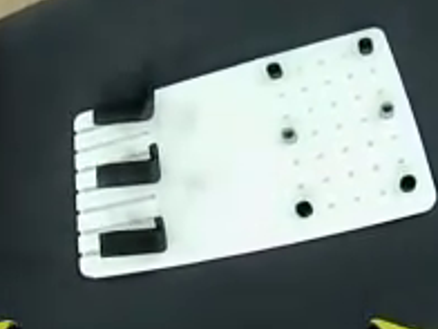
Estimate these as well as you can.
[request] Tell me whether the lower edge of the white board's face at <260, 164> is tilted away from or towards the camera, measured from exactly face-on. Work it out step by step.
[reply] Normal (right, down, forward): [-0.31, -0.29, -0.91]
Result: Towards
